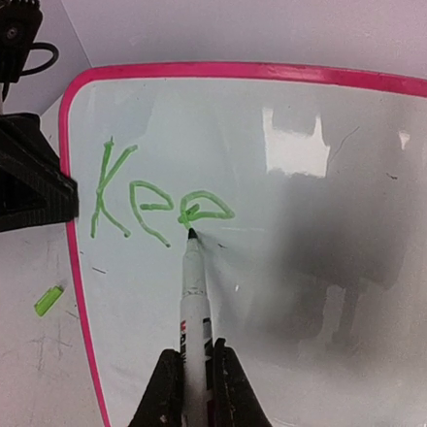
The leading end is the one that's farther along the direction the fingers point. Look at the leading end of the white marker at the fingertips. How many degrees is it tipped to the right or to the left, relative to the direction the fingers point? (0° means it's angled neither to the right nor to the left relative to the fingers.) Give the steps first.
Ends: upper x=192, y=228; lower x=200, y=426
Axis, lower to upper (right, down, forward): (-0.08, -0.48, 0.88)
Fingers: (-0.05, -0.50, 0.87)
Result: left by 1°

